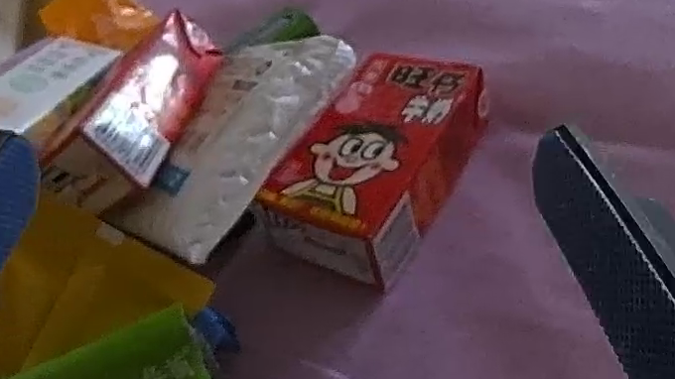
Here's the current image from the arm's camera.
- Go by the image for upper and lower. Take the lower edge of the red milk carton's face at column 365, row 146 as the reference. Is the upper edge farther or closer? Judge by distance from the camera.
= Farther.
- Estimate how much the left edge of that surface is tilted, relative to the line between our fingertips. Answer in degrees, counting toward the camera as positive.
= -13
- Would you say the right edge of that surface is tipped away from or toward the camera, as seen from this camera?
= Toward.
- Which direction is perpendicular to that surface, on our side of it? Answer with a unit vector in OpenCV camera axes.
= x=-0.16, y=-0.60, z=-0.79
